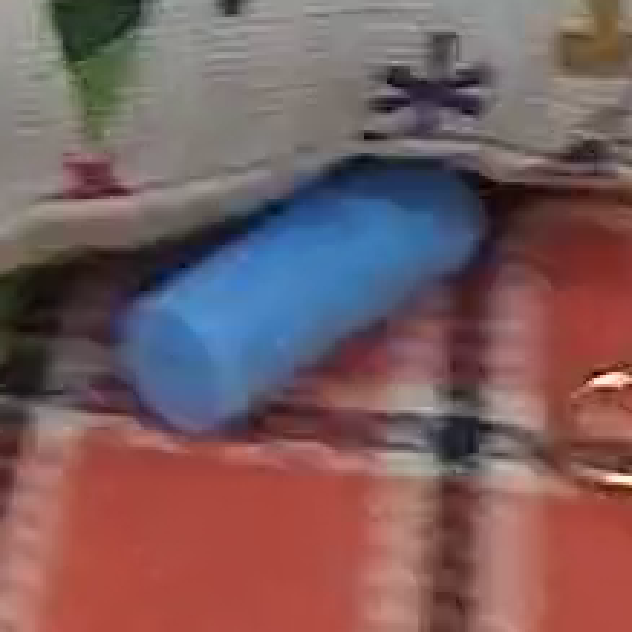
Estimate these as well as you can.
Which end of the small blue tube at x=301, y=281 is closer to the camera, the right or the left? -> Left
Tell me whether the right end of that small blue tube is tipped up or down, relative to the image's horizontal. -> Up
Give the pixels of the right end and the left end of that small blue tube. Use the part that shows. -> x=471, y=174 and x=135, y=394
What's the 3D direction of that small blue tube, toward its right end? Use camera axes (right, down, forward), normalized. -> x=0.77, y=-0.49, z=0.41
